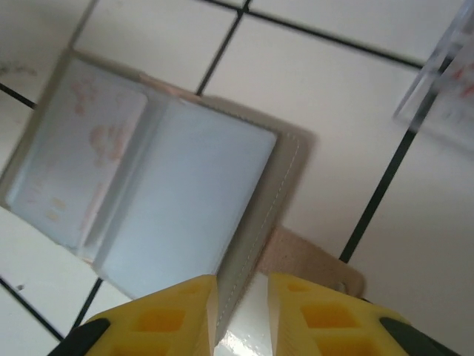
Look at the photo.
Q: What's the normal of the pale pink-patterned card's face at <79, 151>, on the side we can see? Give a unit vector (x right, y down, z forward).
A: [-0.31, -0.15, -0.94]
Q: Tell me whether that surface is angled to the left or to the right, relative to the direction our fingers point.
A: left
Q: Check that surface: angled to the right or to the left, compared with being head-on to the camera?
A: left
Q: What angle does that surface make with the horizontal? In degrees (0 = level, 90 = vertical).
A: 2°
